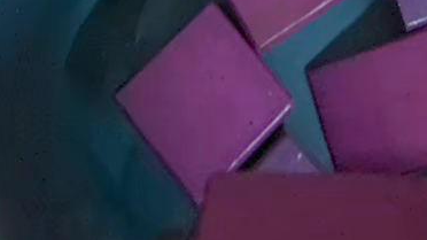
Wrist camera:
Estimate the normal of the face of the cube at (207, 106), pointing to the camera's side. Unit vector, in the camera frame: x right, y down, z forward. (-0.05, 0.11, -0.99)
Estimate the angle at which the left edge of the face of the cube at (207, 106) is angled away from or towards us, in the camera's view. Away by 3 degrees
